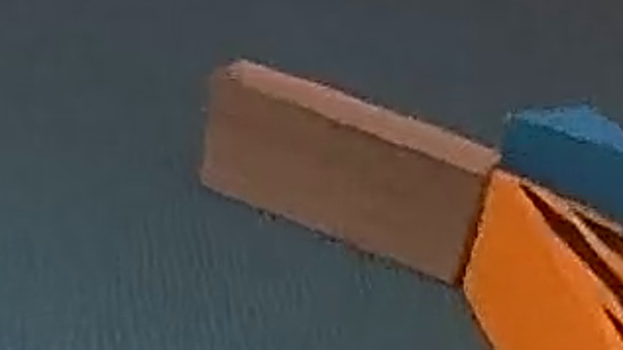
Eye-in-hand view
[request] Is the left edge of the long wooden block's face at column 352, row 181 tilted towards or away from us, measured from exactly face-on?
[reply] away
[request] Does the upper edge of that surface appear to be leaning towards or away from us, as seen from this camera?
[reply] towards
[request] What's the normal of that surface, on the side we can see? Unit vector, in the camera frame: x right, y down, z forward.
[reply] x=-0.40, y=0.36, z=-0.84
